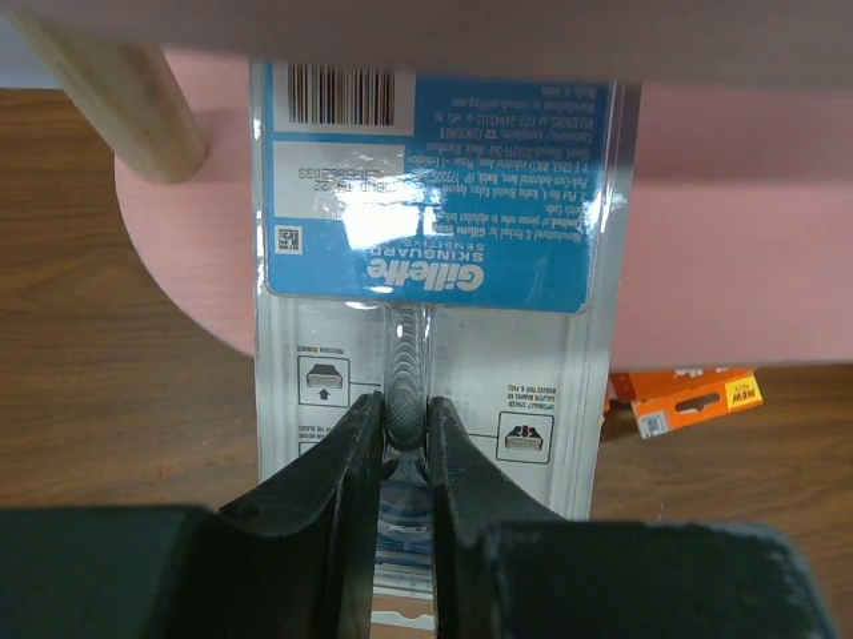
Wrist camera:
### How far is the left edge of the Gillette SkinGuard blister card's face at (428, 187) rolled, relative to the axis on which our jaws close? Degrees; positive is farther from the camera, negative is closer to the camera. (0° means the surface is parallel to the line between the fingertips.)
6

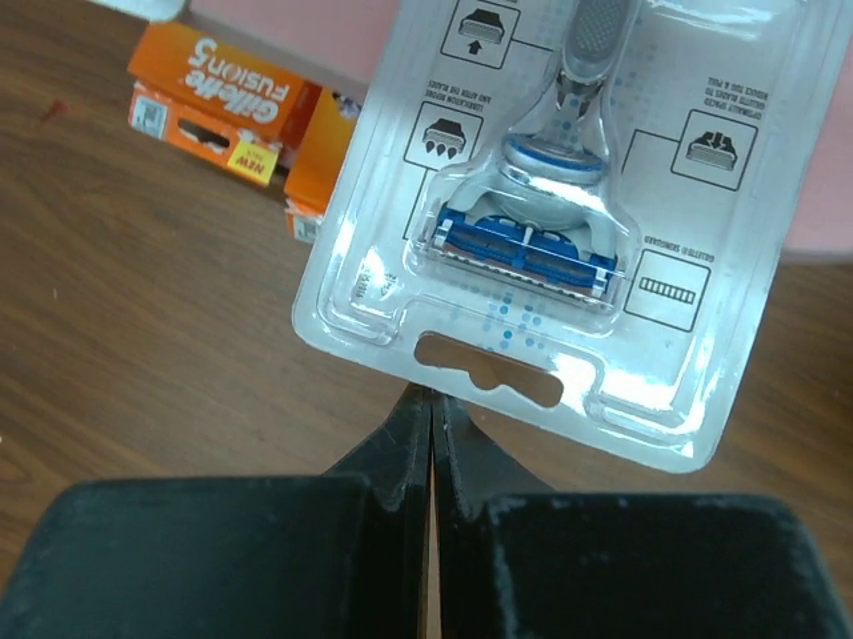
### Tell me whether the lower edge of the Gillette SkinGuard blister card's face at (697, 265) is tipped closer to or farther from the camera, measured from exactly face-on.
closer to the camera

